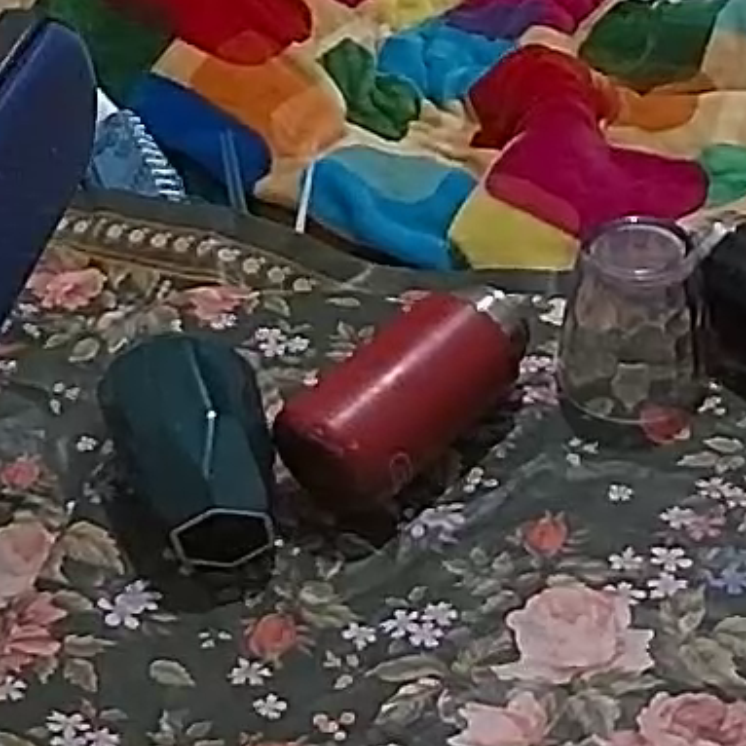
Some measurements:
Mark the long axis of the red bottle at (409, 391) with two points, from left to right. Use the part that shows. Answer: (303, 484) and (514, 294)
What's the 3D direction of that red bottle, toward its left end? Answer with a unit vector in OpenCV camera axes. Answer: [-0.64, 0.58, -0.50]
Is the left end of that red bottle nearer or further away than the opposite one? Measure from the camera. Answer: nearer
